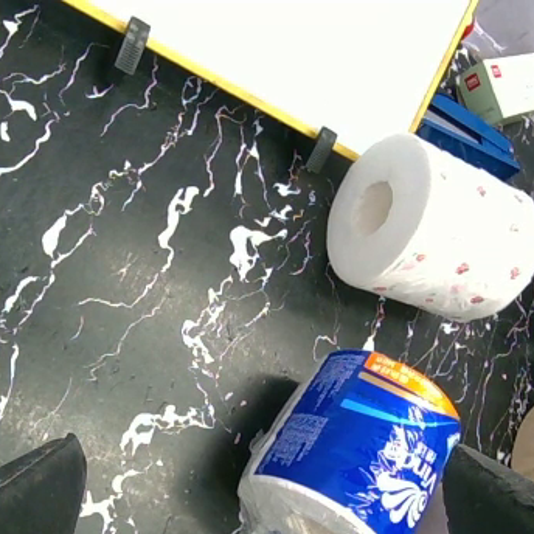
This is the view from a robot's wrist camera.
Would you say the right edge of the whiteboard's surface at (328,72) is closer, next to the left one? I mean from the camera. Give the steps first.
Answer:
Normal (right, down, forward): (0.41, 0.21, -0.89)
Result: No
